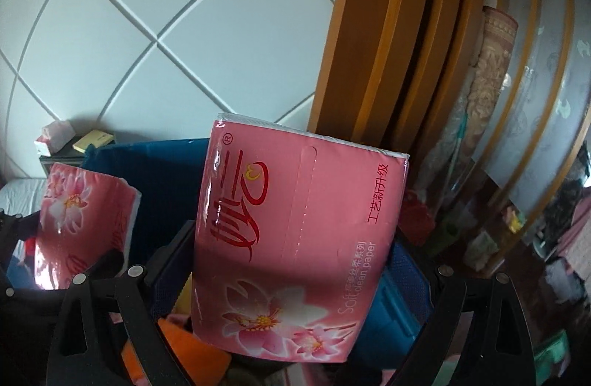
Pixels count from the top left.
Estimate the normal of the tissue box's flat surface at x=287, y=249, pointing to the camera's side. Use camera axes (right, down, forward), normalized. [0.04, 0.12, -0.99]
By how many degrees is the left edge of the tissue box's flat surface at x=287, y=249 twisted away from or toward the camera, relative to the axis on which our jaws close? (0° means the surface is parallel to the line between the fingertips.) 1° toward the camera
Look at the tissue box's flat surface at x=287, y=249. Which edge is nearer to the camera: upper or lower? The upper edge
